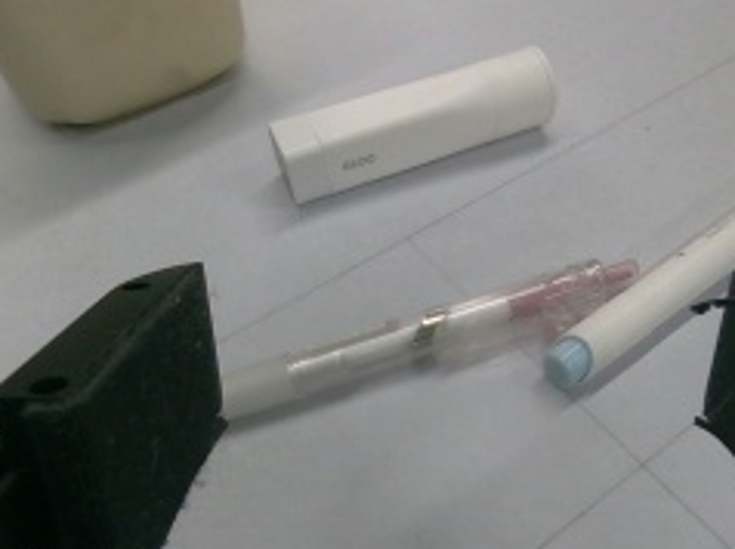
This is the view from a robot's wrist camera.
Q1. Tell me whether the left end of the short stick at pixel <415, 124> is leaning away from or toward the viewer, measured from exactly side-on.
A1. Toward the viewer.

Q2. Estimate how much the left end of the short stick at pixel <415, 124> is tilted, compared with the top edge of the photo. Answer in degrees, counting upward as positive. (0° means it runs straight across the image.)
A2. -17

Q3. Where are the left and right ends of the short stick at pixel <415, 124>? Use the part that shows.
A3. <279, 165> and <555, 82>

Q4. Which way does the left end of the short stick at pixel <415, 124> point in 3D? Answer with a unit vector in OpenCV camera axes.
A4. (-0.94, 0.32, -0.13)

